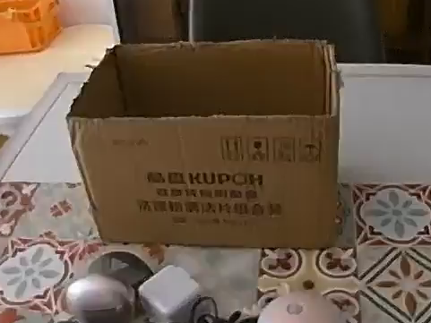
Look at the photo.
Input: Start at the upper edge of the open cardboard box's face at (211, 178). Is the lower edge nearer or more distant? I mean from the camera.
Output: More distant
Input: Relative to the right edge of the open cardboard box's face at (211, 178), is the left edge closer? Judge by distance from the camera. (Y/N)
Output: N
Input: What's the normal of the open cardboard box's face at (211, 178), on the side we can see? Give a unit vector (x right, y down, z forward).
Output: [-0.13, 0.62, -0.78]
